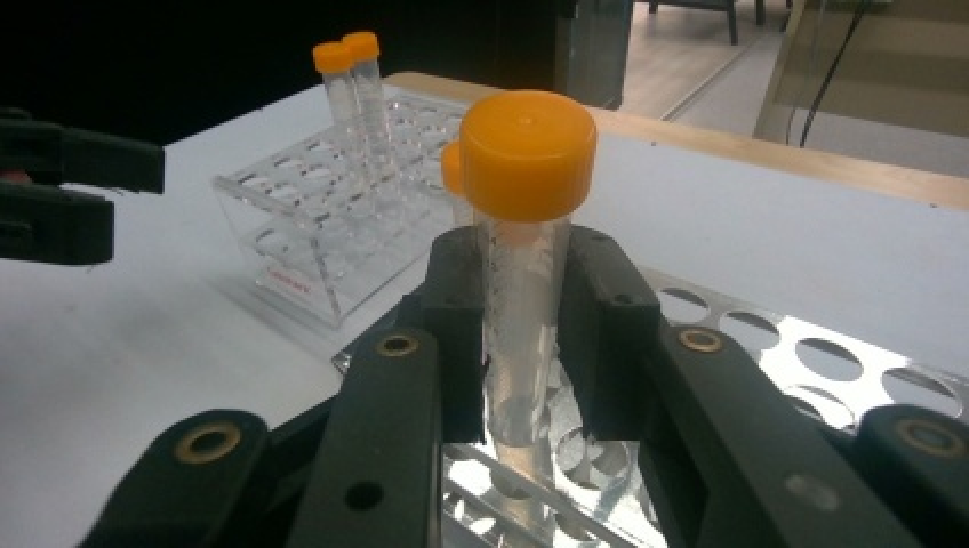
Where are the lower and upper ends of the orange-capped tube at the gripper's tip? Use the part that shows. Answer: (518,445) and (526,92)
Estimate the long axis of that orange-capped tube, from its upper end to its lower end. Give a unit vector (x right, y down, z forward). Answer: (0.04, 0.67, 0.74)
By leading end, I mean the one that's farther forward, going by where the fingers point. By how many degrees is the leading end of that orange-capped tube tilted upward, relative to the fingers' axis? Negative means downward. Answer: -60
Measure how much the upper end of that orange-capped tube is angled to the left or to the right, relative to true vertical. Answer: right by 1 degree
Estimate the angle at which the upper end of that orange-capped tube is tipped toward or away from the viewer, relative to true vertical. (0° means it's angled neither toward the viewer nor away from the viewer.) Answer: toward by 9 degrees
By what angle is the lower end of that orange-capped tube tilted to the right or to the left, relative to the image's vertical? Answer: left by 1 degree
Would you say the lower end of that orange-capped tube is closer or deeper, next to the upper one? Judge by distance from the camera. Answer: deeper
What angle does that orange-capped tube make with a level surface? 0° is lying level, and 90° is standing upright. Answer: 81 degrees
